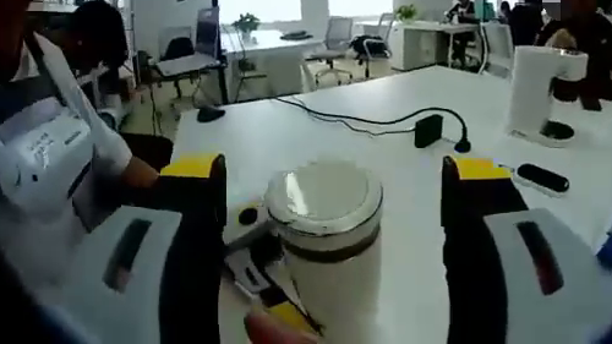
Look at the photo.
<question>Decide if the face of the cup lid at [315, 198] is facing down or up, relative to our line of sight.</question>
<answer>up</answer>
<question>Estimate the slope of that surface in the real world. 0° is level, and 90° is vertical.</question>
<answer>4°</answer>
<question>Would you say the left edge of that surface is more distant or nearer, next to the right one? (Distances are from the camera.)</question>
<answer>more distant</answer>
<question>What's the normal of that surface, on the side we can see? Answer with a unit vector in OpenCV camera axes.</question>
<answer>[-0.13, -0.77, -0.62]</answer>
